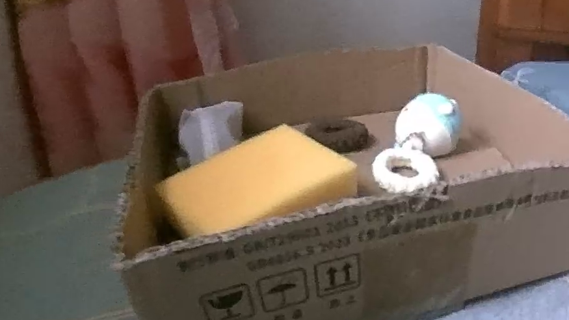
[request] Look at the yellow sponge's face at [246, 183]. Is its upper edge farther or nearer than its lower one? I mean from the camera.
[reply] farther
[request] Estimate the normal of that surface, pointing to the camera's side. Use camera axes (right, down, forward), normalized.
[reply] x=-0.05, y=-0.83, z=-0.55
